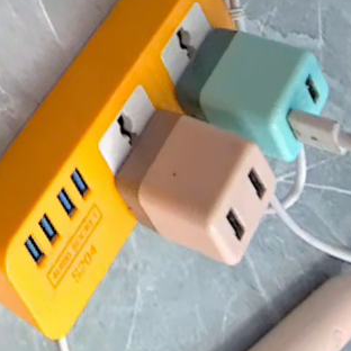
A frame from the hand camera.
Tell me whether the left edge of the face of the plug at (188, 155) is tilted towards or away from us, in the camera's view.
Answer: away
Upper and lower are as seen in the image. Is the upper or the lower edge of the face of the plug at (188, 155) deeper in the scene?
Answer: upper
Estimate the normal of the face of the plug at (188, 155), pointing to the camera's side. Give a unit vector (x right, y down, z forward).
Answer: x=-0.34, y=-0.55, z=-0.76
